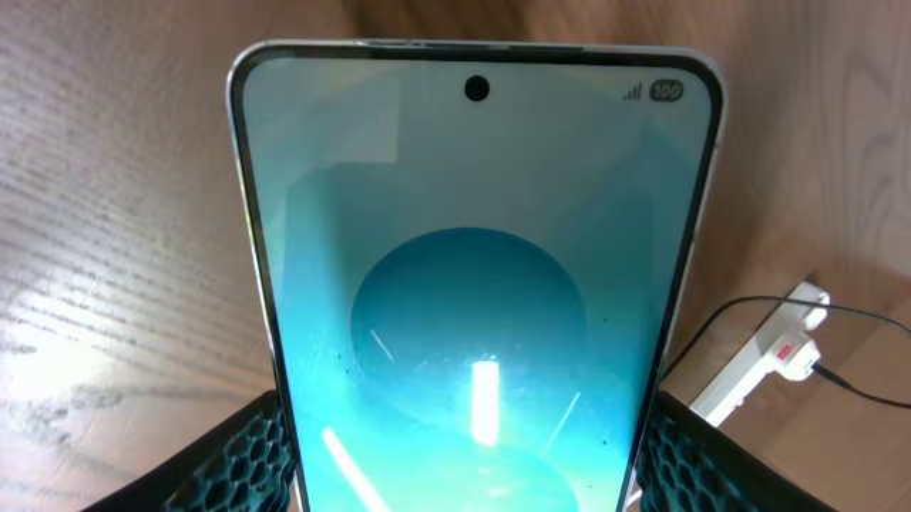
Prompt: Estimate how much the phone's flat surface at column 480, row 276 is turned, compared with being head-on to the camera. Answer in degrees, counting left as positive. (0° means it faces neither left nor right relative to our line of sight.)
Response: 0

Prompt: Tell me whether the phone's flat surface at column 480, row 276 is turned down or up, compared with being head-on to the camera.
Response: down

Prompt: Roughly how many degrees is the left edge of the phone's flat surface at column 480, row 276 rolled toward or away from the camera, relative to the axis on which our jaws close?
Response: 2 deg away

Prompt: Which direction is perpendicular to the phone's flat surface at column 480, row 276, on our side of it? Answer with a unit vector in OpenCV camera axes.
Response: (-0.05, 0.41, -0.91)

